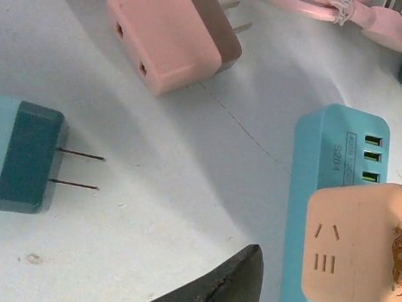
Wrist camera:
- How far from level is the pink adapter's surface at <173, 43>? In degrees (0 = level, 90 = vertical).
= 6°
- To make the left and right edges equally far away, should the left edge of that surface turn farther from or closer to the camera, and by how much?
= turn it 6° farther from the camera
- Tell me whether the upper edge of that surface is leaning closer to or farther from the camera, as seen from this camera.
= farther
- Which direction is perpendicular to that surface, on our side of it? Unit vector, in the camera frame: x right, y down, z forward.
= [0.14, -0.10, -0.99]
